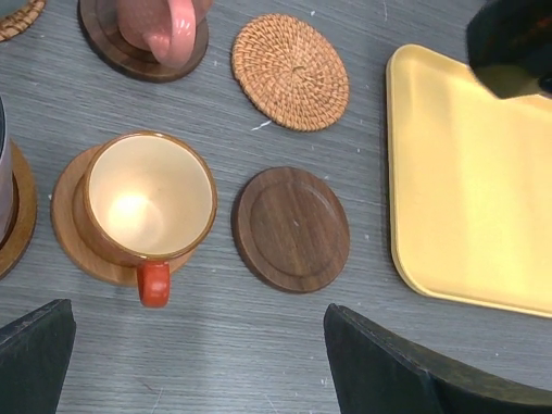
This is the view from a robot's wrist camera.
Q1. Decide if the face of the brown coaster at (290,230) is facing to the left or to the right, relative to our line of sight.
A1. Right.

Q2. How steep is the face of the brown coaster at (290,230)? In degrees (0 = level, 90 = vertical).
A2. 0°.

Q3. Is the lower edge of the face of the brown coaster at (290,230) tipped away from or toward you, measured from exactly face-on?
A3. Toward.

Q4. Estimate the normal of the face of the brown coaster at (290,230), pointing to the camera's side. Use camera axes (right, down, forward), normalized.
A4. [0.48, -0.32, -0.82]

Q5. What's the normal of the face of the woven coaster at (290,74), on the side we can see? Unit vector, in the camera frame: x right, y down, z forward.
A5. [0.46, -0.33, -0.82]

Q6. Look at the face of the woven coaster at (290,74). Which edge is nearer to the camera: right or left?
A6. Left.

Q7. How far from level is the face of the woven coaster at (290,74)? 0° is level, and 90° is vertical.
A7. 1°.

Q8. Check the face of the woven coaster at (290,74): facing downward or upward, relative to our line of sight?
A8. Up.

